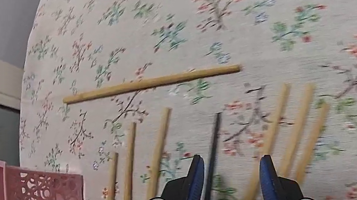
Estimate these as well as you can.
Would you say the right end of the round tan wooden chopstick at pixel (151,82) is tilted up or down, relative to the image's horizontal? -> up
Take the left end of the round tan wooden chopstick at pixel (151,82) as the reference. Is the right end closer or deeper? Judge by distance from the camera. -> closer
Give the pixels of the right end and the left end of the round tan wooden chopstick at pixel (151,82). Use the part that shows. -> (241,67) and (63,102)
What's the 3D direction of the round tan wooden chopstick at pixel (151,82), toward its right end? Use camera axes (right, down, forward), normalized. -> (0.86, -0.11, -0.49)
